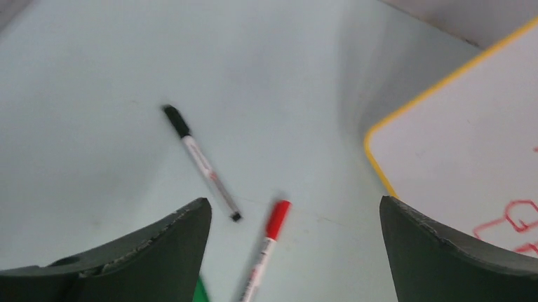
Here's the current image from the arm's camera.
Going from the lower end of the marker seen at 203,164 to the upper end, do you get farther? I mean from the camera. Yep.
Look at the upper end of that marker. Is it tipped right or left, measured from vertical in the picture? Left.
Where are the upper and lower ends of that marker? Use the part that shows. 165,105 and 240,219
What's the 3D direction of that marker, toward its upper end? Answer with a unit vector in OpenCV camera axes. [-0.56, -0.79, 0.26]
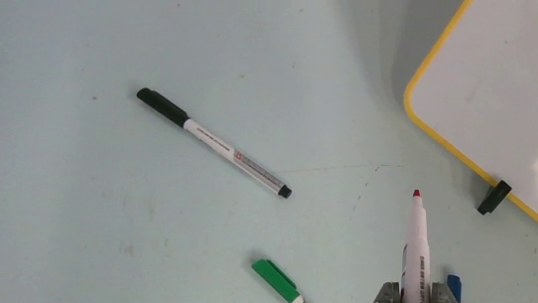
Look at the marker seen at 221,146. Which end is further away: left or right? The left end.
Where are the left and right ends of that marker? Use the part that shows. 139,89 and 289,195
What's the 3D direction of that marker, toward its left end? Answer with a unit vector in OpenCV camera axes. [-0.78, -0.57, 0.26]
